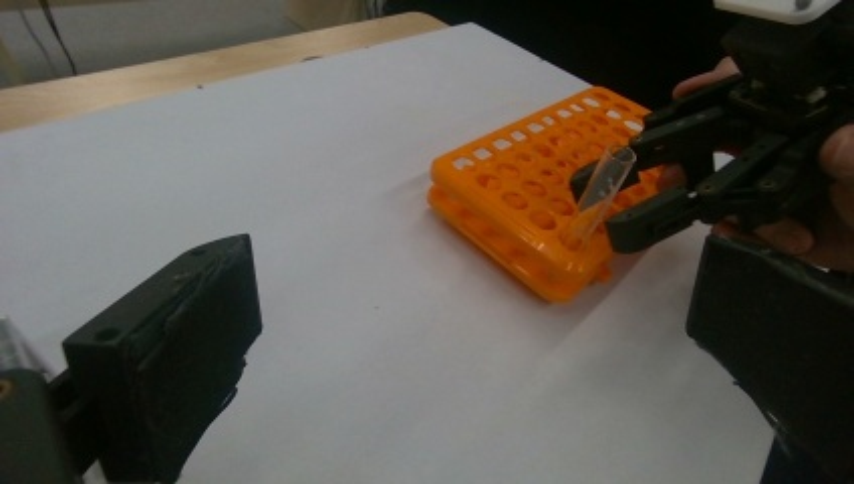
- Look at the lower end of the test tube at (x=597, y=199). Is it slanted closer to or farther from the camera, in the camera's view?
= farther
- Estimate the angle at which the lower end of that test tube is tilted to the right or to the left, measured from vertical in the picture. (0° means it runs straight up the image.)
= 27° left
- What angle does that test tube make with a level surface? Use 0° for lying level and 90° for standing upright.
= 83°
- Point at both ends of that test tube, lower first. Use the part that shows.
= (x=571, y=249) and (x=624, y=146)
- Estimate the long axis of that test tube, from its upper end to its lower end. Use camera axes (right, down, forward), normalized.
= x=-0.06, y=0.62, z=0.78
